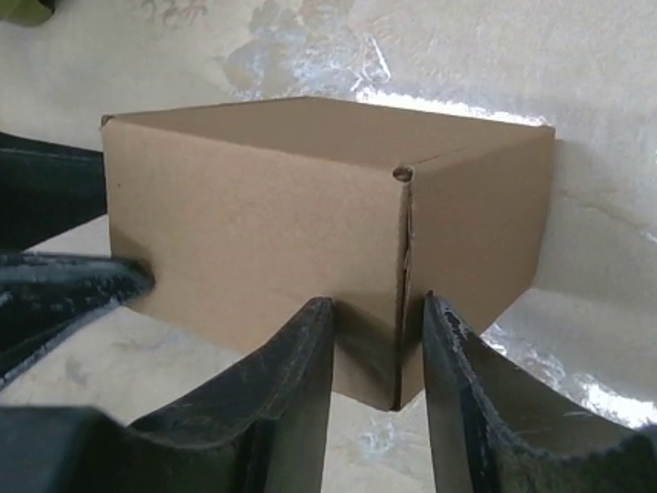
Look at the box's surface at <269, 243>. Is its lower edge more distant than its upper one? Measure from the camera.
Yes.
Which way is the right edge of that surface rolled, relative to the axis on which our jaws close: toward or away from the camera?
Toward the camera.
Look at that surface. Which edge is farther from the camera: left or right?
The left edge.
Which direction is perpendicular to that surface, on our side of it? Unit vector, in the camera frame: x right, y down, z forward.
x=-0.60, y=0.22, z=-0.77
